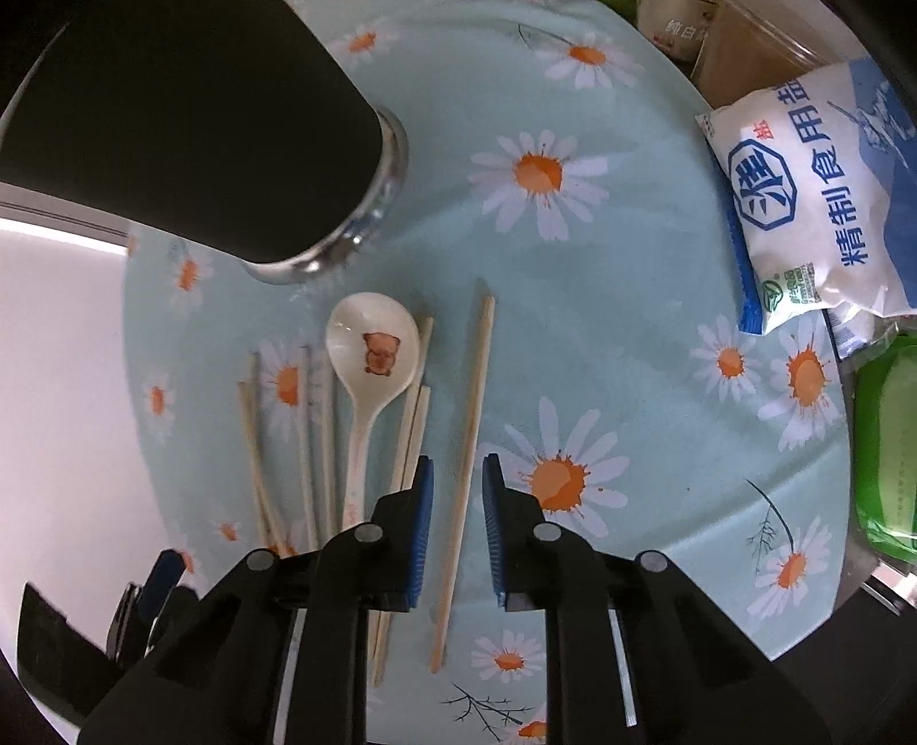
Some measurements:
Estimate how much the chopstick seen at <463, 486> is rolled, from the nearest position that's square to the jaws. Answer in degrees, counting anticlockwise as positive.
-7
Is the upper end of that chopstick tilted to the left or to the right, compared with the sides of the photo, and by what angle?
8 degrees right.
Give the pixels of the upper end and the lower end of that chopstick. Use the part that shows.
<489, 295> and <433, 672>
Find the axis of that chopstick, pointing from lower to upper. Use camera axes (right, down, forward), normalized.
x=0.13, y=-0.99, z=-0.01
